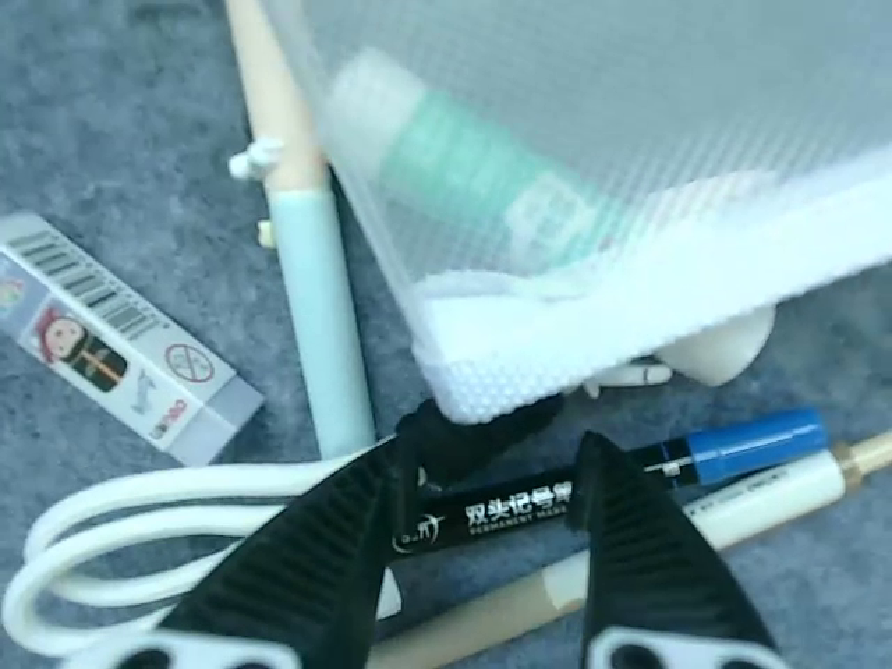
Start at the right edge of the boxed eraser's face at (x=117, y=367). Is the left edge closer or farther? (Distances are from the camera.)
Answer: Farther.
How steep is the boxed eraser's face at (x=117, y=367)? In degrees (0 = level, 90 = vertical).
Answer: 1°.
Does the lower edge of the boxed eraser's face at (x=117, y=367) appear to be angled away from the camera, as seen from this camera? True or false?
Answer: True.
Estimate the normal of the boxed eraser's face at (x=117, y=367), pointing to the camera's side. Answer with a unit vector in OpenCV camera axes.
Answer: (-0.09, 0.35, -0.93)
